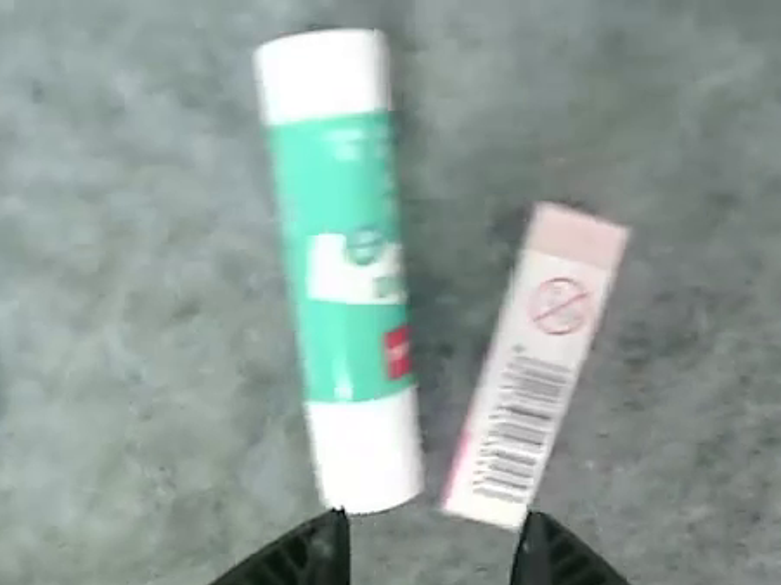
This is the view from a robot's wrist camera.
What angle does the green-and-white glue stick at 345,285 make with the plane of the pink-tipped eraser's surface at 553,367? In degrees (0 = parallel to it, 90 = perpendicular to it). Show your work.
Ends: lower 373,512; upper 313,31
Axis, upper to lower (right, down, forward): [0.10, 0.98, 0.14]
Other normal: [0.06, 0.03, -1.00]
Result: 6°
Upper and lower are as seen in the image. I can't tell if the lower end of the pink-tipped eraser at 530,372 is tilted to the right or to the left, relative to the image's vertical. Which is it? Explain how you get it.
Ends: lower 480,525; upper 583,212
Result: to the left
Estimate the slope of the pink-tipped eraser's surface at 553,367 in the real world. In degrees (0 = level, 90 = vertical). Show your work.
Normal (right, down, forward): [0.06, 0.03, -1.00]
Up: [-0.04, 0.15, -0.99]
Result: 9°
